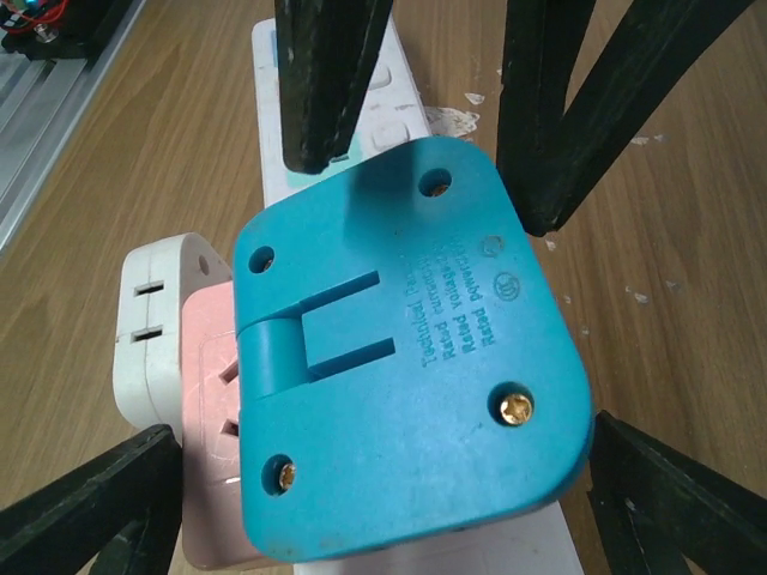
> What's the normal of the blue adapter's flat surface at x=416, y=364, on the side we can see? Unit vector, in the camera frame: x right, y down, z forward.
[-0.37, -0.43, -0.82]
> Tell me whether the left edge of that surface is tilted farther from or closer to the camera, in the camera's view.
farther
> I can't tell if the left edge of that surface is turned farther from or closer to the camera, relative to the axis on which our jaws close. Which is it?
farther
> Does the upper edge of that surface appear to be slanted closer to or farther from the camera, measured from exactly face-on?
farther
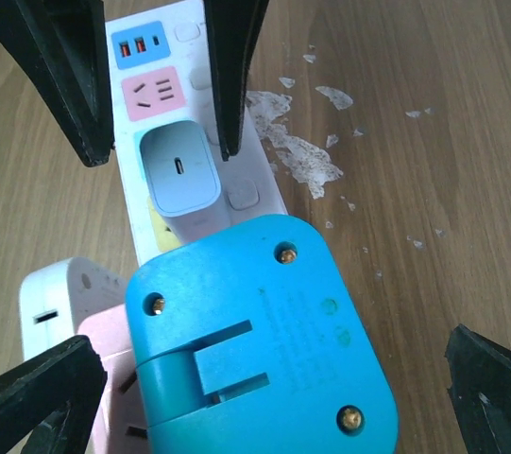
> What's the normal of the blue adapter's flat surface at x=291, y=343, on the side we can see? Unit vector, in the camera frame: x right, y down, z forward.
[-0.21, -0.38, -0.90]
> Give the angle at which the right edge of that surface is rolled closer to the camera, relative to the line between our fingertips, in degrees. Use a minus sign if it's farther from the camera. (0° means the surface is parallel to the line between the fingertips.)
9
